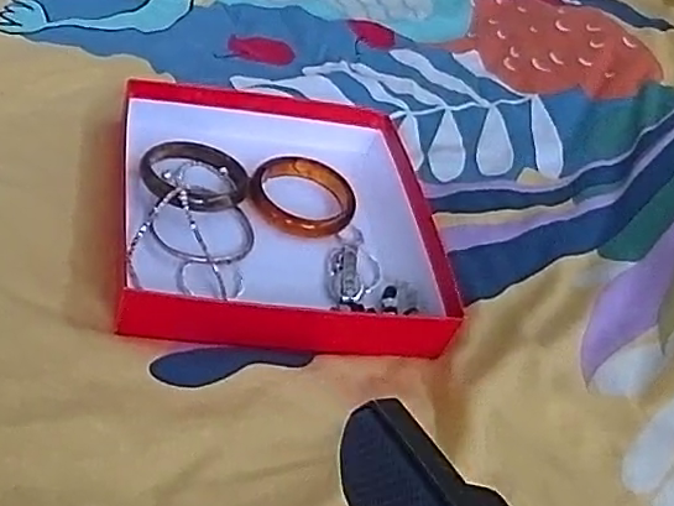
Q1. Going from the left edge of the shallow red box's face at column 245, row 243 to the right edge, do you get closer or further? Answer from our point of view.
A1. Further.

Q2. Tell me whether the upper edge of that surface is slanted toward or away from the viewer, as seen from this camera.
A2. Away.

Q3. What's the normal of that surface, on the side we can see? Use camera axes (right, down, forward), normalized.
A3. x=0.33, y=-0.68, z=-0.65

